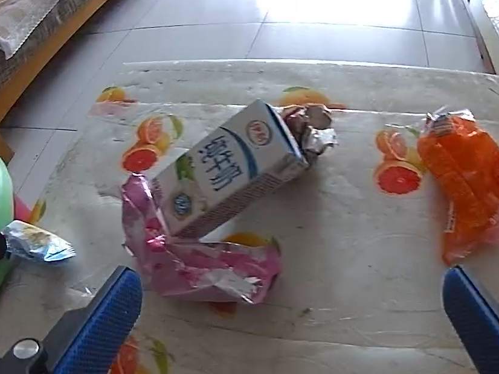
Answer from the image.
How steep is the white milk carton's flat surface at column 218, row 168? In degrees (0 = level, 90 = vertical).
28 degrees

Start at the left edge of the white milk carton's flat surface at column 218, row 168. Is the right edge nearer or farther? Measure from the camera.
nearer

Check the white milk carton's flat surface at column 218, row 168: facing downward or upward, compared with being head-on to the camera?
up

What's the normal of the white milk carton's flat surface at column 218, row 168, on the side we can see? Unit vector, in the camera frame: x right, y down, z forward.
[-0.47, -0.18, -0.87]

